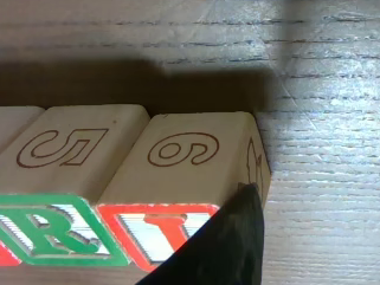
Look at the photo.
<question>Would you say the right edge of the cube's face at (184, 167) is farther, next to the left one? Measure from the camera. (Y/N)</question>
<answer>N</answer>
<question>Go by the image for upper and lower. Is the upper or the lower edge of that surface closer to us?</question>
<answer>lower</answer>
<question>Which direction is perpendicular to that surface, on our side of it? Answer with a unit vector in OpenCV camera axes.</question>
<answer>x=-0.28, y=-0.69, z=-0.67</answer>
